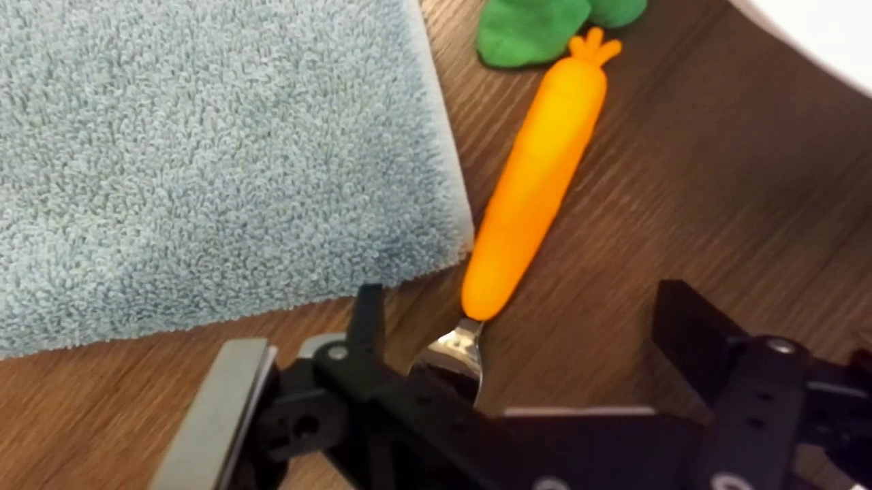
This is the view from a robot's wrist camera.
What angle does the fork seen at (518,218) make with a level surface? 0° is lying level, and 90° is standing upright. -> 6 deg
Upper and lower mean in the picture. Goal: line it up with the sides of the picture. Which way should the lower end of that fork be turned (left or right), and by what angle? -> turn it right by 24 deg
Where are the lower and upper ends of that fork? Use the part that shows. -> (443,390) and (600,29)
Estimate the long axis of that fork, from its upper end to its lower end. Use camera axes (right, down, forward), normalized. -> (-0.37, 0.91, 0.20)
